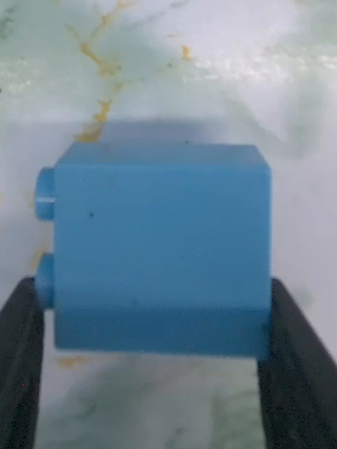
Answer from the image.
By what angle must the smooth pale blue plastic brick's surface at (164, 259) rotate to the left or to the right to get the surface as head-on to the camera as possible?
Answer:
0 degrees
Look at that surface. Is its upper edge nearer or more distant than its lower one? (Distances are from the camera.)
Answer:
nearer
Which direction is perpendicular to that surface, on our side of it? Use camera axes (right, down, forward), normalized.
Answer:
[0.01, 0.35, -0.94]
